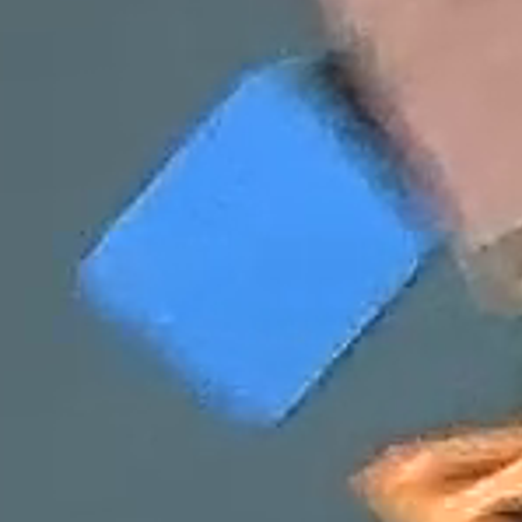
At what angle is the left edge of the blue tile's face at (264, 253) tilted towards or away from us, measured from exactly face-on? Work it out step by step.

Normal (right, down, forward): [0.06, 0.03, -1.00]
Result: towards by 4°

